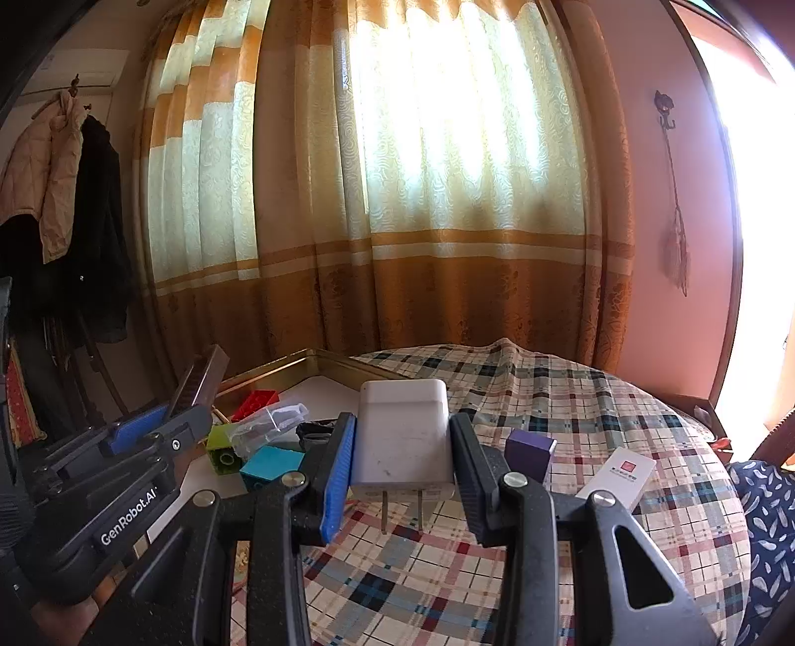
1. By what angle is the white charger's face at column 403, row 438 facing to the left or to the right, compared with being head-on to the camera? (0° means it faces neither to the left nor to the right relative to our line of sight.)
left by 1°
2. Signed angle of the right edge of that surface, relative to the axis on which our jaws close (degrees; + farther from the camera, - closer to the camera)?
-1
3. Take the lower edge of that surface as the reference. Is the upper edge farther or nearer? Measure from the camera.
farther
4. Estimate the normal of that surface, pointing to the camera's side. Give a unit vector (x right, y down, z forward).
[-0.03, -0.78, -0.62]
